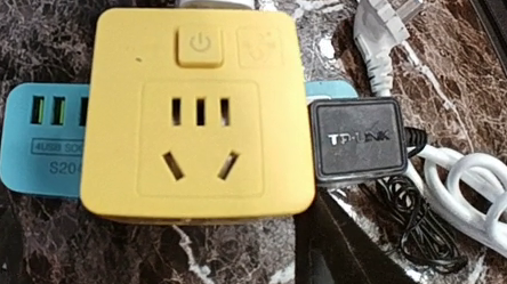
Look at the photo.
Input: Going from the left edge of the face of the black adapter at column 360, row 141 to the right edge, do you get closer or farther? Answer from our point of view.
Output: Farther.
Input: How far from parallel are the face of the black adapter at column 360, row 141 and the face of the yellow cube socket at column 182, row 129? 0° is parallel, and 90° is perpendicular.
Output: 1°.
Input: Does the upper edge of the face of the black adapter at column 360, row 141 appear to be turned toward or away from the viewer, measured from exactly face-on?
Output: Away from the viewer.
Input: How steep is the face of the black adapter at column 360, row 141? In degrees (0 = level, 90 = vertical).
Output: 1°.
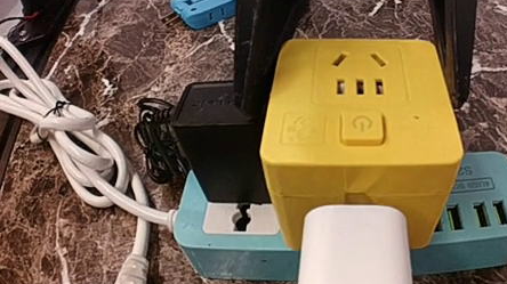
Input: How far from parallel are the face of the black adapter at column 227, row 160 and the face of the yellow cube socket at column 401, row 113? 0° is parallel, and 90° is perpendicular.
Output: 83°.
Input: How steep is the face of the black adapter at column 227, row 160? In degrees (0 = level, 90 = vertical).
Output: 88°.
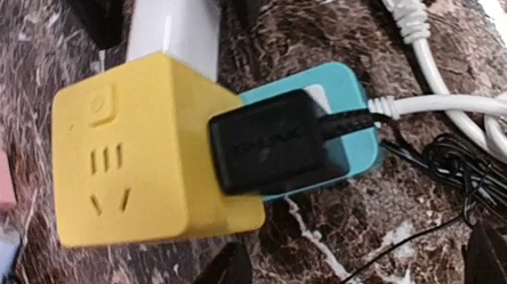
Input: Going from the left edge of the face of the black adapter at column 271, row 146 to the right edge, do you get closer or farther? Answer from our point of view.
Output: Closer.
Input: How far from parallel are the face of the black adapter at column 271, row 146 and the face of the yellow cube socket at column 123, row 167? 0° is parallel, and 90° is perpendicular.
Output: 3°.
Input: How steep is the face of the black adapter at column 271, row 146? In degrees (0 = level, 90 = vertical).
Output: 3°.
